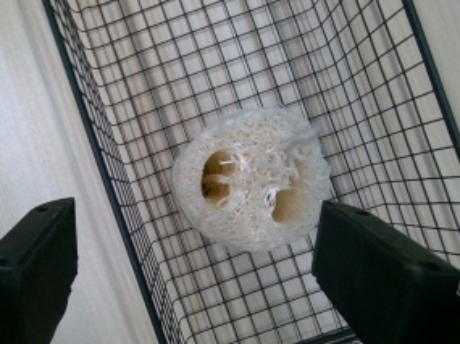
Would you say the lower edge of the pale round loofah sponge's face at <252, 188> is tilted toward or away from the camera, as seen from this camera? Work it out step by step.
Normal (right, down, forward): x=0.09, y=0.14, z=-0.99
Result: Away.
